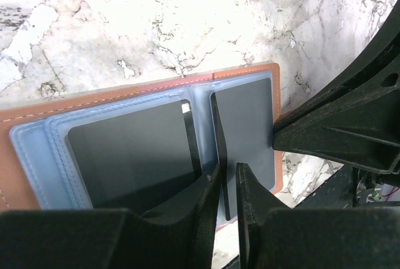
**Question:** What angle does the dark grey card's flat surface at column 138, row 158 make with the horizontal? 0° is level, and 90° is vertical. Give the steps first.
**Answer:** Normal (right, down, forward): x=0.55, y=0.15, z=-0.82
Up: x=0.57, y=0.19, z=-0.80
Result: 3°.

